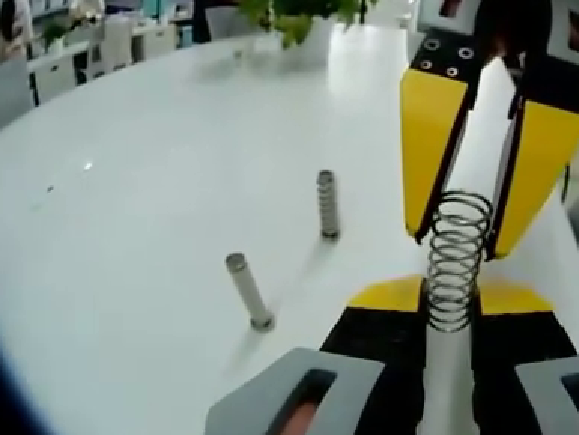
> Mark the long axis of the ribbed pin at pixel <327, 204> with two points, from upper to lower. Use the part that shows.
<325, 170> and <331, 238>
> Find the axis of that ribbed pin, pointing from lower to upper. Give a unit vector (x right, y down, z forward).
(-0.13, -0.76, -0.63)
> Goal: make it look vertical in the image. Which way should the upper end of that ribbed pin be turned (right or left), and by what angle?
turn it 5 deg right
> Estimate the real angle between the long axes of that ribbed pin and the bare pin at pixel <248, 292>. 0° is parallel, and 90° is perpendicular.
1 deg
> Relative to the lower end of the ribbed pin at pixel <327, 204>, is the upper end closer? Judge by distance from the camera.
yes
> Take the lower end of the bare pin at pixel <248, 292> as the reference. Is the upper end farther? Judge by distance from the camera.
no
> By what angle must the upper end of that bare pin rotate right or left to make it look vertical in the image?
turn it 24 deg right
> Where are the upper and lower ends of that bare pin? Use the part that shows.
<232, 253> and <267, 330>
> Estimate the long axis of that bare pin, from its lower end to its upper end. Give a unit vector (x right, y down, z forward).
(-0.12, -0.77, -0.63)
